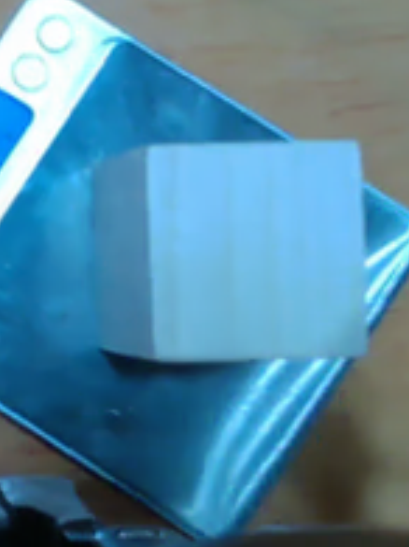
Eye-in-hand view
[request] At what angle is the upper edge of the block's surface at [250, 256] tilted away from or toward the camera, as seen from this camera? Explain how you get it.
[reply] Normal (right, down, forward): x=0.32, y=0.06, z=-0.94
Result: Toward by 3 degrees
